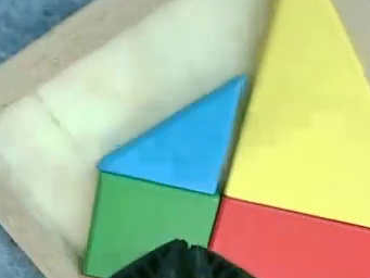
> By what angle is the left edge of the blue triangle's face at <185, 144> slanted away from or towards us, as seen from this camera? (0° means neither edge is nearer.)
4° away
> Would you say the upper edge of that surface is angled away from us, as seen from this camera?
No
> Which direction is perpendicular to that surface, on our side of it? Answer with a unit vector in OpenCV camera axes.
x=-0.07, y=0.33, z=-0.94
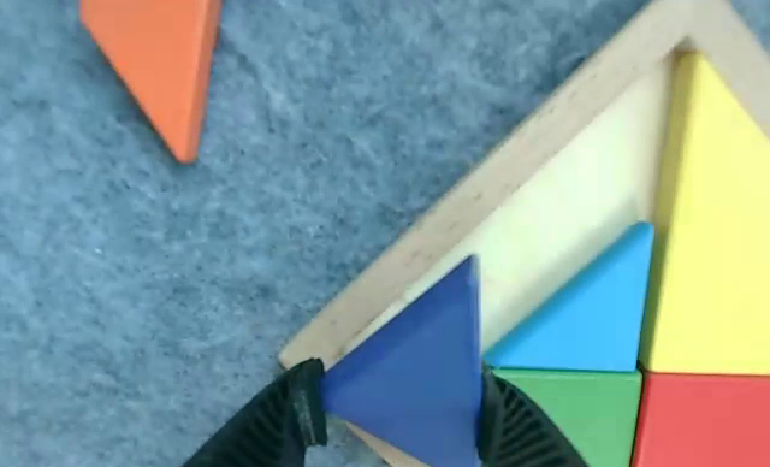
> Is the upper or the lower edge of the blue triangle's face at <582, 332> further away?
Lower
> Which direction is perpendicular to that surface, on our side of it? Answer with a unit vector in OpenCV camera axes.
x=-0.09, y=0.17, z=-0.98
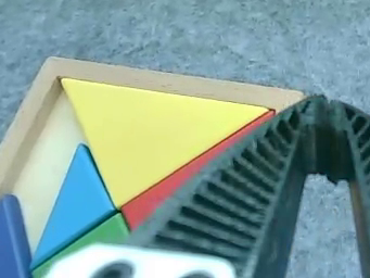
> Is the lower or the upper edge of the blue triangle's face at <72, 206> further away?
Upper
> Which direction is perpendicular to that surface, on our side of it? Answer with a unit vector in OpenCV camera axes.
x=-0.34, y=-0.30, z=-0.89
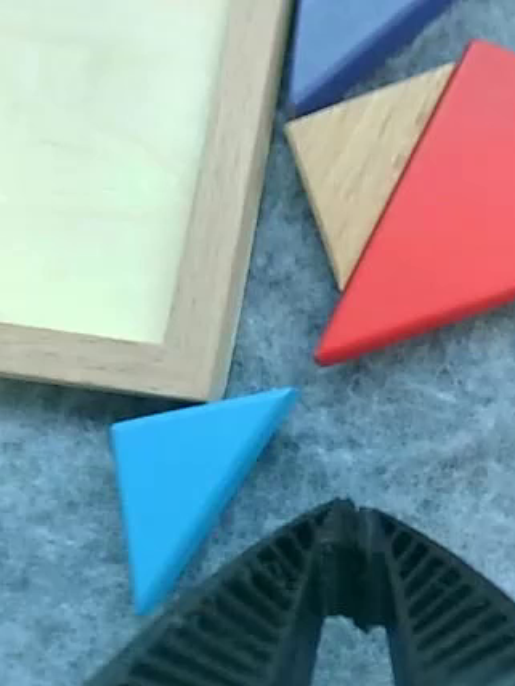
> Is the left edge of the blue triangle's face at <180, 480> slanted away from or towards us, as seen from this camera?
Away
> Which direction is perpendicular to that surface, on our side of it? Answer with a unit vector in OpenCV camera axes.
x=-0.26, y=-0.20, z=-0.94
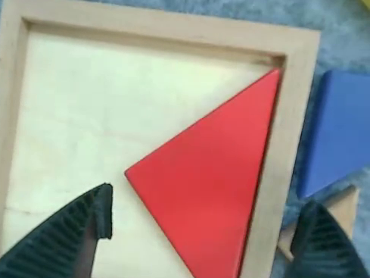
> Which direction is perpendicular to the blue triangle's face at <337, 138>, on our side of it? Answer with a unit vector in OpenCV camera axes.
x=-0.05, y=0.07, z=-1.00
